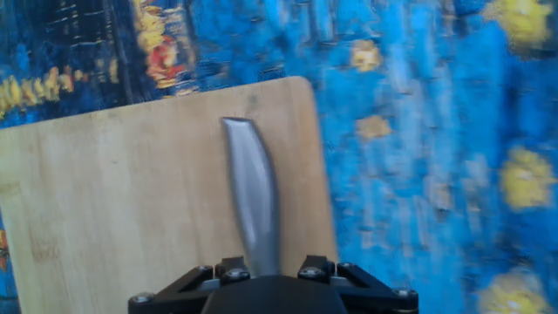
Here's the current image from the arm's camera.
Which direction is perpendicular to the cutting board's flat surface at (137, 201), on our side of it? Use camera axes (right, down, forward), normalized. [-0.01, 0.06, -1.00]
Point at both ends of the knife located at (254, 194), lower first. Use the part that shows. (266, 276) and (242, 115)
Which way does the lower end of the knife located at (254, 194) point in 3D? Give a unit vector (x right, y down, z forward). [0.14, 0.99, 0.09]
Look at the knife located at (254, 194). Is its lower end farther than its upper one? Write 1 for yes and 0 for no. 1
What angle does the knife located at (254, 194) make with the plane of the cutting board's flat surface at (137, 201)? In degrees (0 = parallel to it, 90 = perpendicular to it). 2°.
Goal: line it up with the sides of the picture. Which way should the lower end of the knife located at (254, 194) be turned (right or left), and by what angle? Turn it 8° left.
